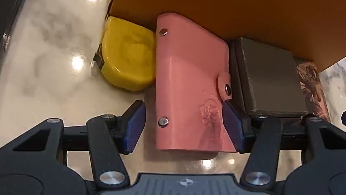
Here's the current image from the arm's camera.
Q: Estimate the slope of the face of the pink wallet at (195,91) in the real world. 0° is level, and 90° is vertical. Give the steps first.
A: Normal (right, down, forward): x=0.61, y=-0.24, z=-0.75
Up: x=0.39, y=-0.32, z=-0.86
Result: 15°
